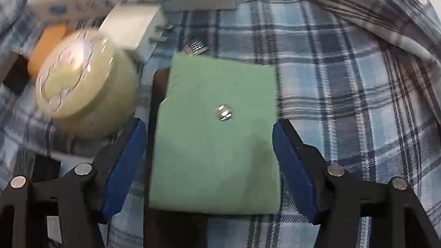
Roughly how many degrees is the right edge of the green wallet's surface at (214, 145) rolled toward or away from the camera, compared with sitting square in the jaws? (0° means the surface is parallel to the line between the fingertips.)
away by 3°
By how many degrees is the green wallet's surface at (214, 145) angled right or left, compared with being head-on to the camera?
right by 5°
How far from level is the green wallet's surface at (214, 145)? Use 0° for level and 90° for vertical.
13°
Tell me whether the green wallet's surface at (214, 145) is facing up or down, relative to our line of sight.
up
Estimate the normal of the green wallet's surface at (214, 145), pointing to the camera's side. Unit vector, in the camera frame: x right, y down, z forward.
[0.11, -0.30, -0.95]
